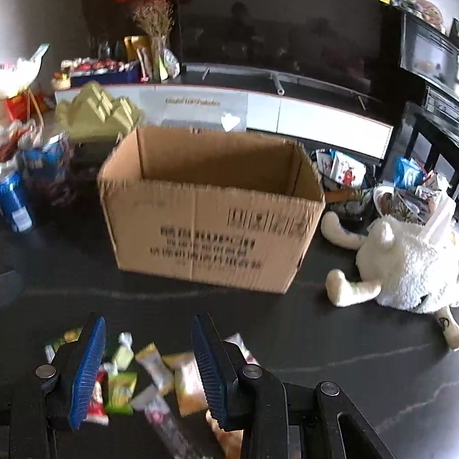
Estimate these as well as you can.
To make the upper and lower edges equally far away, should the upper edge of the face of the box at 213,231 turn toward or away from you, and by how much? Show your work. Normal (right, down, forward): [-0.06, 0.67, -0.74]
Result: turn it away from me by 43°
